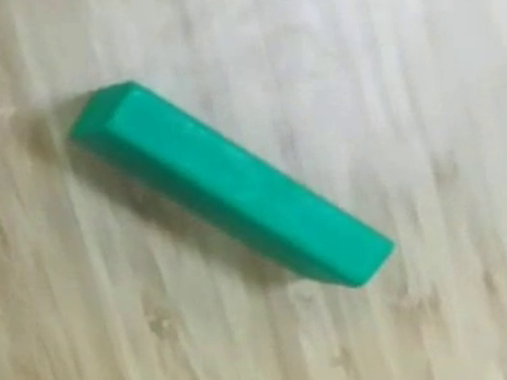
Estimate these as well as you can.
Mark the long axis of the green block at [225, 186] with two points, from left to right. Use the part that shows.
[88, 101] and [372, 276]

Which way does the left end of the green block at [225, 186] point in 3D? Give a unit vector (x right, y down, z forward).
(-0.75, -0.54, -0.38)

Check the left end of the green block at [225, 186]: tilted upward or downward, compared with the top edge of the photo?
Up.

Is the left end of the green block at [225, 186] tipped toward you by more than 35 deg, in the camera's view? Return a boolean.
False

